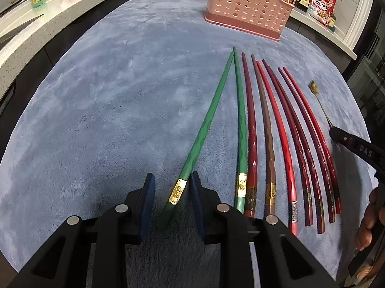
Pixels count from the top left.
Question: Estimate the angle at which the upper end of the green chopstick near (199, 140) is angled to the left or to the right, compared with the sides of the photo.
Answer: 23° to the right

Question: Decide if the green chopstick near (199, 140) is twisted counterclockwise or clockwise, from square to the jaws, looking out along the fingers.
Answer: clockwise

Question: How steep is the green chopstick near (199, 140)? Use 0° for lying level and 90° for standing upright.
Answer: 0°

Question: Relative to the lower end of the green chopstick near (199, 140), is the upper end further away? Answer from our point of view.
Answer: yes

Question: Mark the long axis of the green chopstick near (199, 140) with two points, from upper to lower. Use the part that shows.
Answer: (233, 49) and (159, 229)

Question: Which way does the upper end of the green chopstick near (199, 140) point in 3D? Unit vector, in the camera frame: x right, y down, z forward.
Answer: (0.36, -0.81, 0.46)

